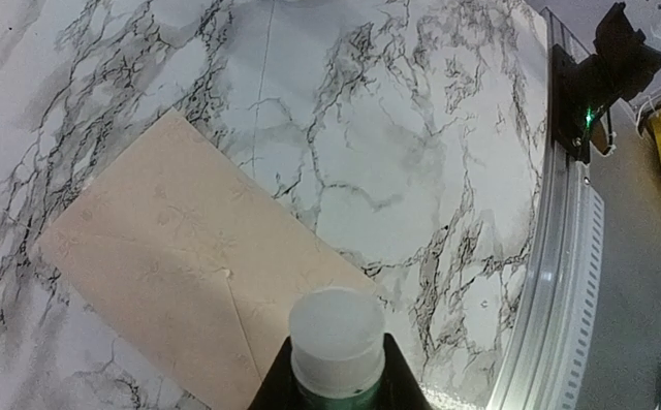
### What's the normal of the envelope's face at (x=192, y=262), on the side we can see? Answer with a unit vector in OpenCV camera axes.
[0.34, -0.26, -0.90]

